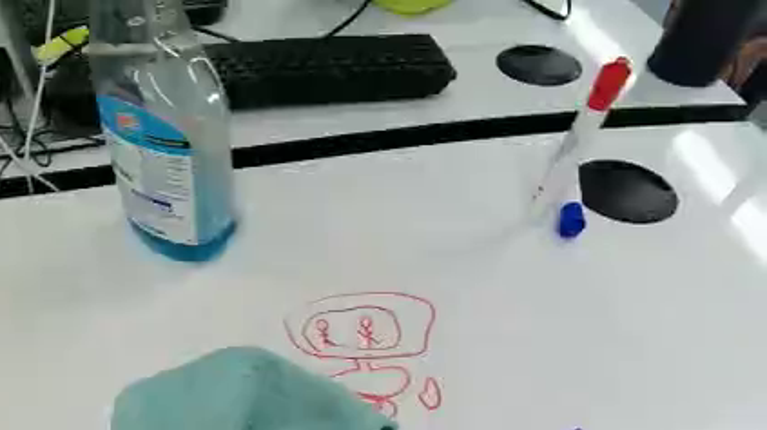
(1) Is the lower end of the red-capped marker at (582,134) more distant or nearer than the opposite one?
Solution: More distant.
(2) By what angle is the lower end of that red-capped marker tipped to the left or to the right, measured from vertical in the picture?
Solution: Left by 28 degrees.
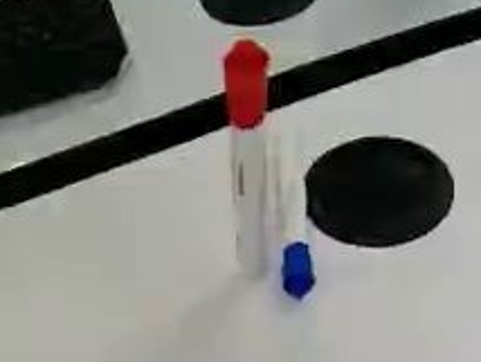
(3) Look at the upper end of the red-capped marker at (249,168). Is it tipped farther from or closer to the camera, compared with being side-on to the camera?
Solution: Closer.
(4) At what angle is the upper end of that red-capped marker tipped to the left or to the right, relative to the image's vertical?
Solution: Left by 2 degrees.
